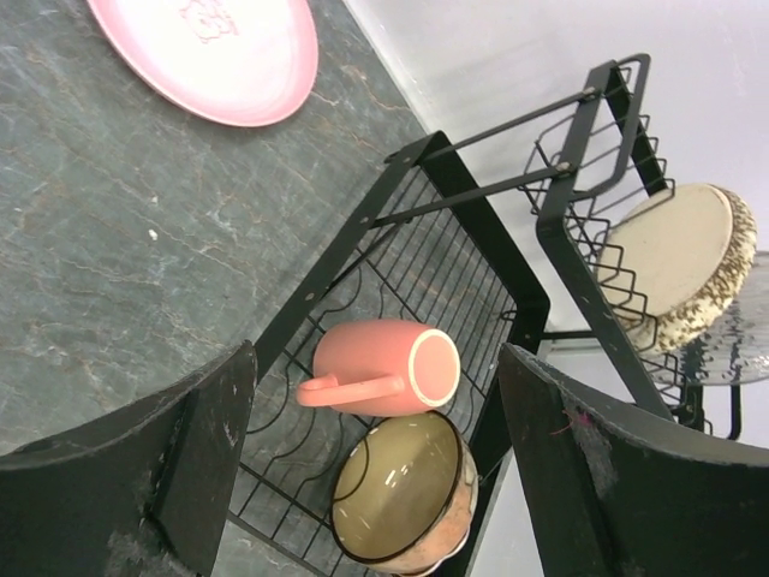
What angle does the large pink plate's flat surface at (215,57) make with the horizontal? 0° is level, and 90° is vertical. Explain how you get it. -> Normal (right, down, forward): [0.67, -0.17, -0.72]
Up: [0.67, -0.15, -0.73]
Result: 1 degree
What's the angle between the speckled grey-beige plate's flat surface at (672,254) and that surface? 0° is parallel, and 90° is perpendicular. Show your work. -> Normal (right, down, forward): [-0.57, -0.69, -0.46]
Other normal: [0.67, -0.17, -0.72]
Result: 86 degrees
